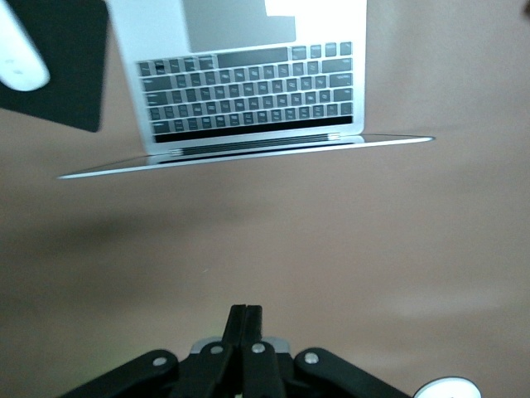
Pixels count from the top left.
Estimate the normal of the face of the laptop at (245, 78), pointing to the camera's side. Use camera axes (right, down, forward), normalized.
(0.02, 0.38, -0.93)

